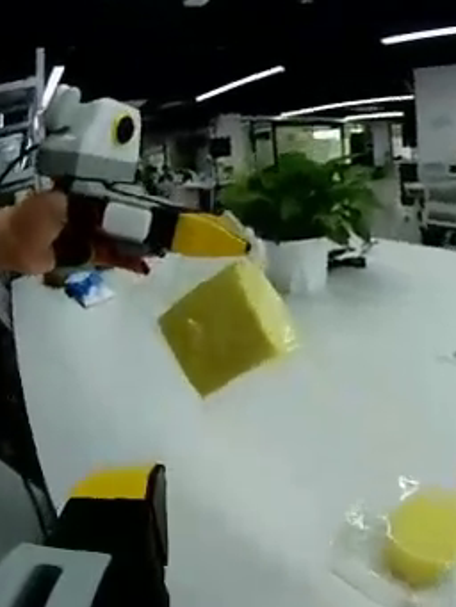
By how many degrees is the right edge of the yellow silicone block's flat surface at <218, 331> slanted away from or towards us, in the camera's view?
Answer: towards by 35°
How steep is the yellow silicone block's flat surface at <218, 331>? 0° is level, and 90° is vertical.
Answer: 75°
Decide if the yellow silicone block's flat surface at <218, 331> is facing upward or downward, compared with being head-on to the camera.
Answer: down
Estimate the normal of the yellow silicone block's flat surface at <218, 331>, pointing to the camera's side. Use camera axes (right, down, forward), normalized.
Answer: (-0.54, 0.14, -0.83)
